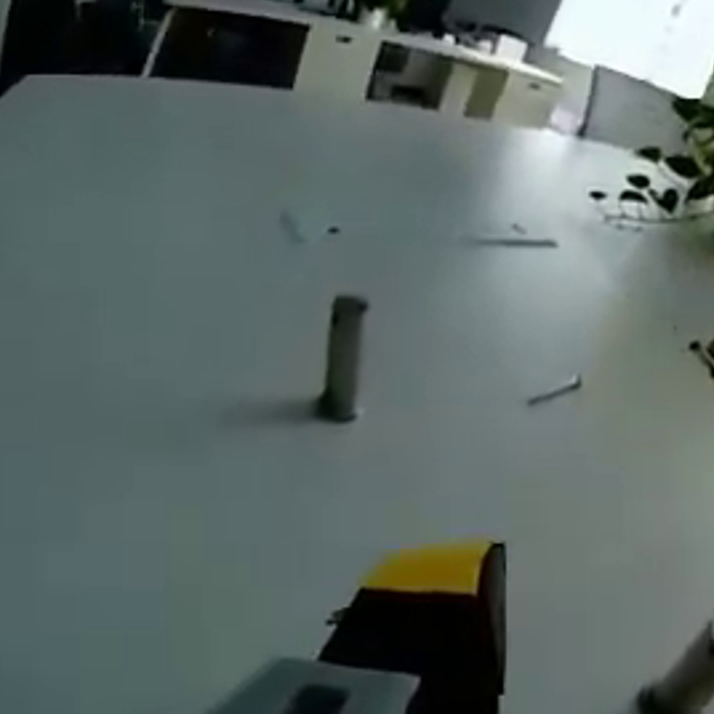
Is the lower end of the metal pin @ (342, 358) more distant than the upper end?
Yes
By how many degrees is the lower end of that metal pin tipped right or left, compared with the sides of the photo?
Left by 5°
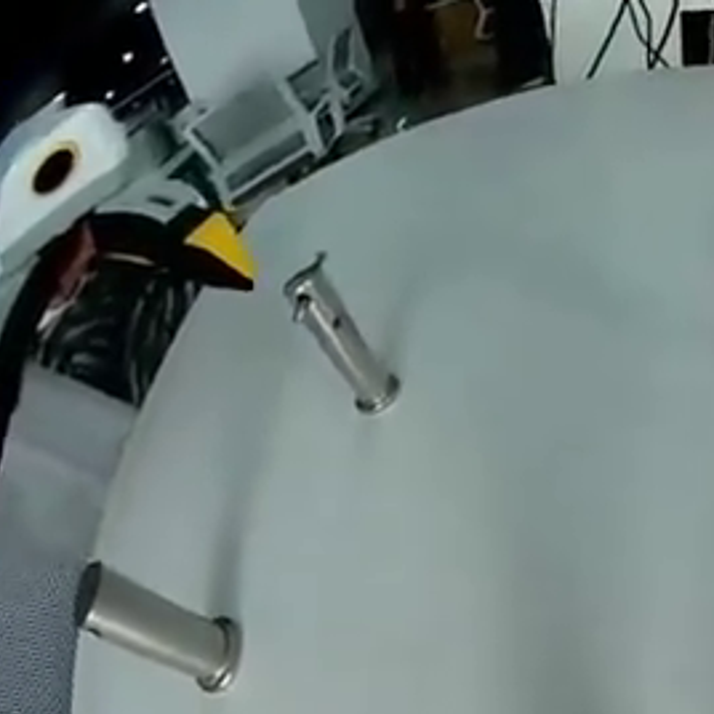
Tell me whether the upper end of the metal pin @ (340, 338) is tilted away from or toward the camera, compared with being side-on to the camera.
Toward the camera
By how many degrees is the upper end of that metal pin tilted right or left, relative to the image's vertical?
Left by 35°
